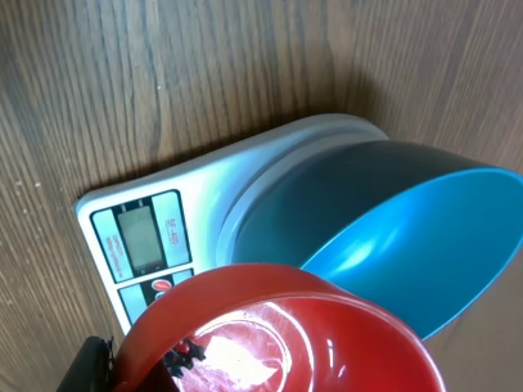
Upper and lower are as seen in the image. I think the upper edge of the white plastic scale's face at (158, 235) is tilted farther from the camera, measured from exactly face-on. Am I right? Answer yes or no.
No.
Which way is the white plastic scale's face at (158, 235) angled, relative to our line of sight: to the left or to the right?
To the right.
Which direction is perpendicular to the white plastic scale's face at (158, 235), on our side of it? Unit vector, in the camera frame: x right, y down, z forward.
[0.41, 0.59, -0.70]
